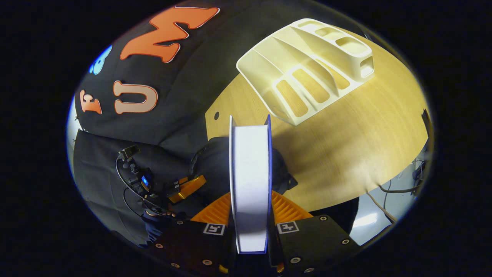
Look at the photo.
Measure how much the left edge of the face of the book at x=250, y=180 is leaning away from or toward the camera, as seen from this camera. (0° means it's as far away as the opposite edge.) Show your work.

Normal (right, down, forward): x=-0.03, y=-0.17, z=-0.98
Result: 0°

